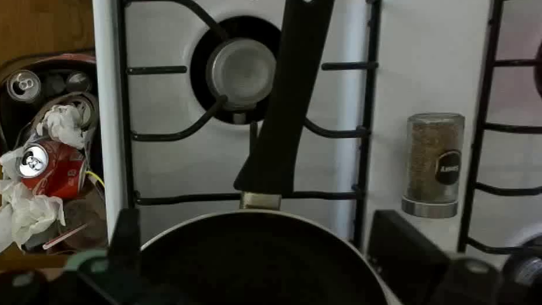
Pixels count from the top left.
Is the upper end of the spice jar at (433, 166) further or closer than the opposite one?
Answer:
Closer
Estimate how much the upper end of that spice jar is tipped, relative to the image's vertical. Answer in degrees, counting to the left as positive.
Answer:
-4
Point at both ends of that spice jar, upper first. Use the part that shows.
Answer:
(437, 112) and (429, 218)
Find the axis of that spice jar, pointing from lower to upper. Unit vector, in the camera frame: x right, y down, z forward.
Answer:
[-0.01, -0.99, -0.15]
